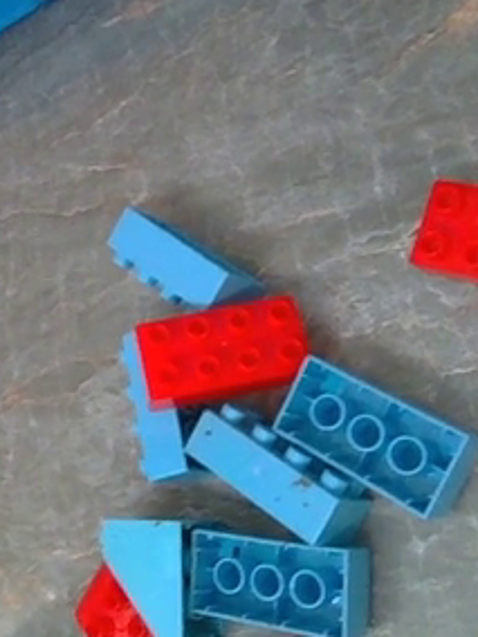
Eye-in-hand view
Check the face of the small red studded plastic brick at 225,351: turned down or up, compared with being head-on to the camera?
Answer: Up
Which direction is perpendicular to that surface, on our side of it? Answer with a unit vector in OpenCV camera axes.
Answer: (0.00, -0.25, -0.97)
